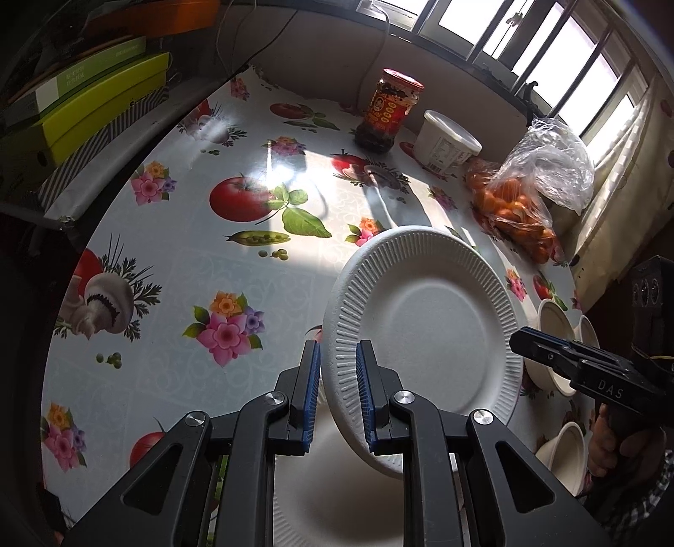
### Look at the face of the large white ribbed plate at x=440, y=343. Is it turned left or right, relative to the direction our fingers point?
Right

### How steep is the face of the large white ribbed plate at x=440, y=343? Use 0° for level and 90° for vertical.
8 degrees

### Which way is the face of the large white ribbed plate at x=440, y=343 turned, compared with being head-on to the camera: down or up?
Up

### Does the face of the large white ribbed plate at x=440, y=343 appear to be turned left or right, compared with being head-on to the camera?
Right

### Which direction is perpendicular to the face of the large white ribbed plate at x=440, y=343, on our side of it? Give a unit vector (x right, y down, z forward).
[0.34, -0.39, -0.86]

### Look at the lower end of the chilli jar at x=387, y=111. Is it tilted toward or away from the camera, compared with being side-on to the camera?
Away

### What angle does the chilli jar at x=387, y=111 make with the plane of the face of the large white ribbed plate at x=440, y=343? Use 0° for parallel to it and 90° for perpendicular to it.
82 degrees

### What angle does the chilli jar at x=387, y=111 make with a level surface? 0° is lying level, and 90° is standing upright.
88 degrees

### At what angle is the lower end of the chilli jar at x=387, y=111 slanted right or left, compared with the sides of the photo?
29 degrees left

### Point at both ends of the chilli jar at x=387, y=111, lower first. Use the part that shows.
x=366, y=149 and x=407, y=75

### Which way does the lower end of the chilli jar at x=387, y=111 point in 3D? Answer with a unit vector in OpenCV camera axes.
[-0.34, 0.51, 0.79]

